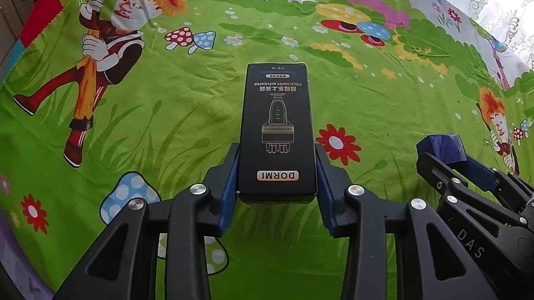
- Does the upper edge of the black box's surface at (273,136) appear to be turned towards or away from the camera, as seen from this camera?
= away
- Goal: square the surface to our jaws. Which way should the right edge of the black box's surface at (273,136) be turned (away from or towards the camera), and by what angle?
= 0 deg
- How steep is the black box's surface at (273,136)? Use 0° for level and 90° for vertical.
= 7 deg
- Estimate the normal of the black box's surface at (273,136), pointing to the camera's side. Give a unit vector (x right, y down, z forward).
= x=-0.02, y=-0.32, z=-0.95
